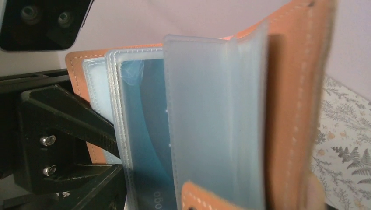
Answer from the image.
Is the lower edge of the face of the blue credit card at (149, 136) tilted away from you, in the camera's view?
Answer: yes
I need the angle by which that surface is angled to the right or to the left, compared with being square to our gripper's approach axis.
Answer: 0°
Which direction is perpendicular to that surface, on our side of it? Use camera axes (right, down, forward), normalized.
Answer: (-0.04, 0.12, -0.99)
